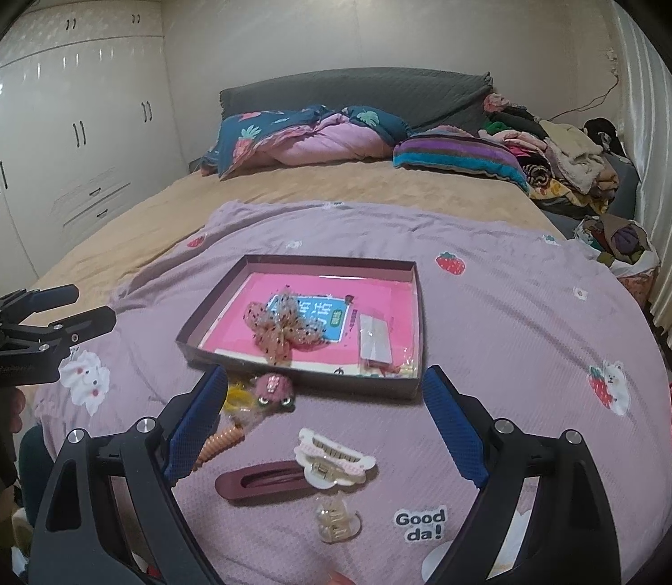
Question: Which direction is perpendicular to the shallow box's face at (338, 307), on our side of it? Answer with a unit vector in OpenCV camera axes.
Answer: (-0.06, -0.79, -0.61)

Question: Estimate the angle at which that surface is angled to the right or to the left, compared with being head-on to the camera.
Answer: 5° to the left

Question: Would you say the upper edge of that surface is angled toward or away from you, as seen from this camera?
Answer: away from me

